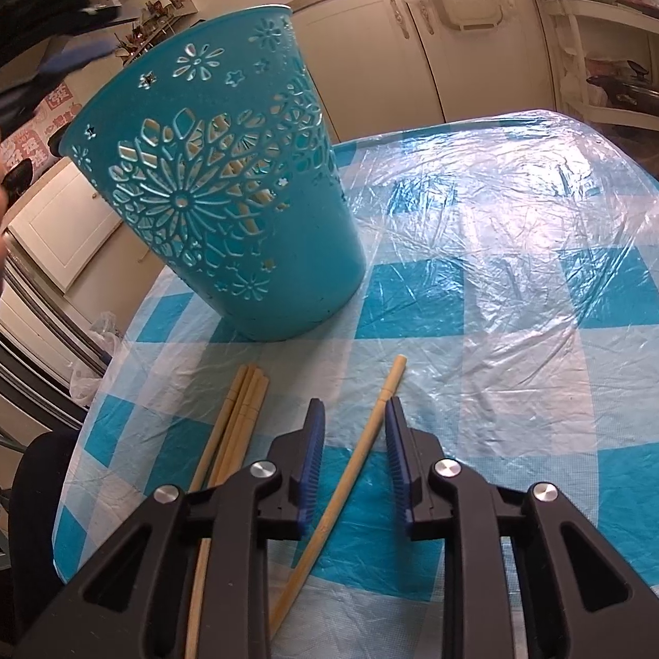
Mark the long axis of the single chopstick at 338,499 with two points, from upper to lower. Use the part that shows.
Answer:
403,355 and 267,634
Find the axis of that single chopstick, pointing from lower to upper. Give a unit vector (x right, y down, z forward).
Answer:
[0.44, -0.78, 0.45]
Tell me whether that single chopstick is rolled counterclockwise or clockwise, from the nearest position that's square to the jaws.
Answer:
CW.
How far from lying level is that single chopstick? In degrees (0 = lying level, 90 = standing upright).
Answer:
1 degree.
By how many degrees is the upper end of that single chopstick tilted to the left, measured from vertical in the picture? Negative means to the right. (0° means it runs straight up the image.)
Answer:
-26
